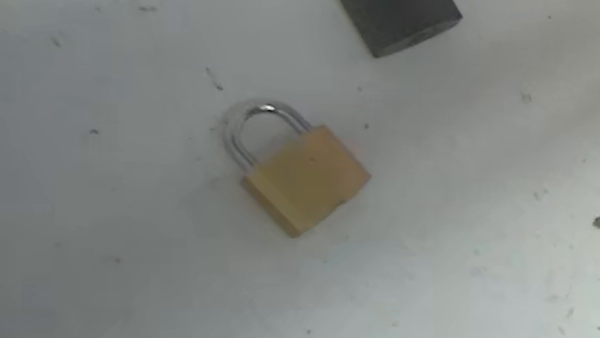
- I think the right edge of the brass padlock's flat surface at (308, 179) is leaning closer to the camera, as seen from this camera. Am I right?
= no
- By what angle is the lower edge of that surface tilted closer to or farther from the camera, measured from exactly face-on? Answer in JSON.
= {"direction": "closer", "degrees": 12}
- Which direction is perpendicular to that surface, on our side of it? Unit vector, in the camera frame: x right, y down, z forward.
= x=0.17, y=-0.22, z=-0.96
